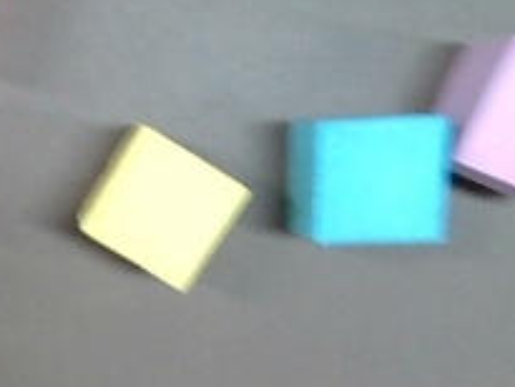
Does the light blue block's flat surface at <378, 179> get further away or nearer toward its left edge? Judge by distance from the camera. Nearer.
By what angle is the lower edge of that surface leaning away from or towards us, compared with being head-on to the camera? Away by 3 degrees.
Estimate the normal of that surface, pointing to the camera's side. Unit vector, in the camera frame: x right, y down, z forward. (0.18, 0.06, -0.98)
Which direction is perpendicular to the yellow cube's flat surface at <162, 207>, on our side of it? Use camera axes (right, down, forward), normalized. (0.19, 0.04, -0.98)
